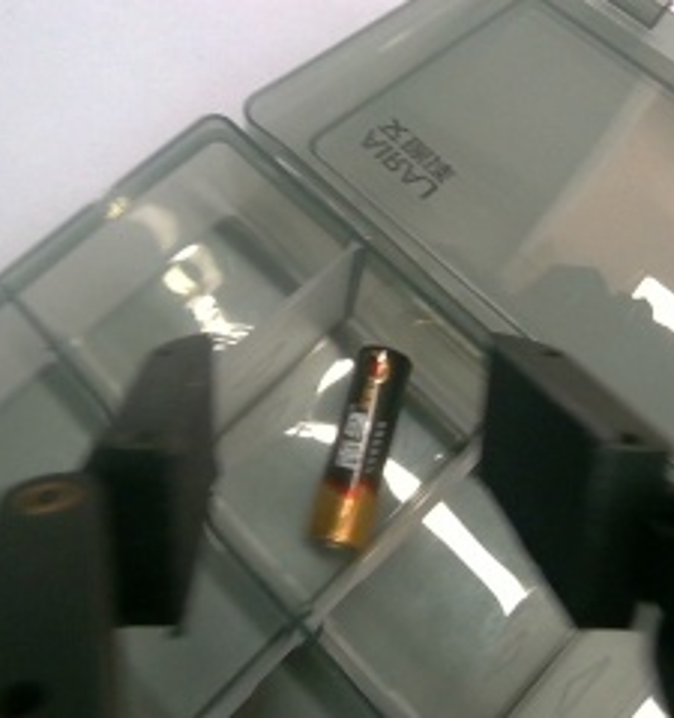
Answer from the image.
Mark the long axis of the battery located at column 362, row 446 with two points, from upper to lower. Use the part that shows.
column 389, row 348 and column 334, row 547
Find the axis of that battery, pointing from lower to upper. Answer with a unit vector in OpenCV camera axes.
(0.27, -0.91, 0.31)
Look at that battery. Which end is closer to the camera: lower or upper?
Lower
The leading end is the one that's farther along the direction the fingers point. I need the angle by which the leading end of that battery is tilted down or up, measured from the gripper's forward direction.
55° up
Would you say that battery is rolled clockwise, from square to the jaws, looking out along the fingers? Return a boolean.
True
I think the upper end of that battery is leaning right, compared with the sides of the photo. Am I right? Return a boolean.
True
